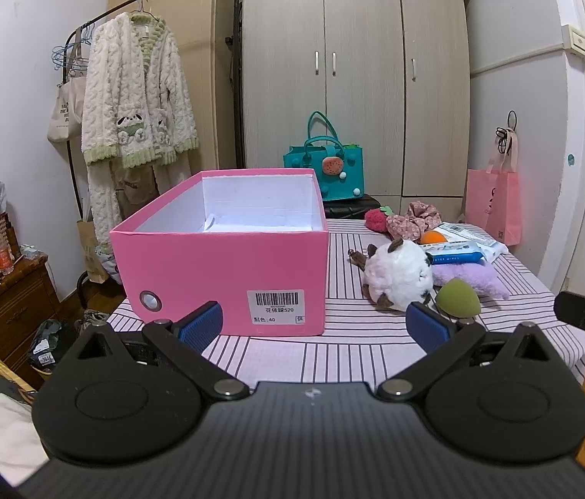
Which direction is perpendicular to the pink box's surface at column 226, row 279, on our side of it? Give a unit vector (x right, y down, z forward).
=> [-0.03, 0.44, -0.90]
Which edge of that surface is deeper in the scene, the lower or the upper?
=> lower
